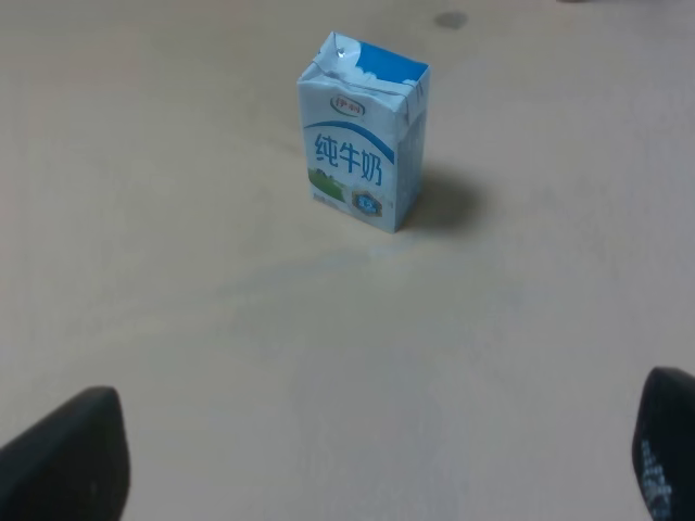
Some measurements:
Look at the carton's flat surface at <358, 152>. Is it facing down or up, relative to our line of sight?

down

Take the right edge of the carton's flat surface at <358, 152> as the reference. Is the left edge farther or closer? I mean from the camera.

farther

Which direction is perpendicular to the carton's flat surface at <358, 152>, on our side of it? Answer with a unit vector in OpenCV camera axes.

x=-0.47, y=0.73, z=-0.49

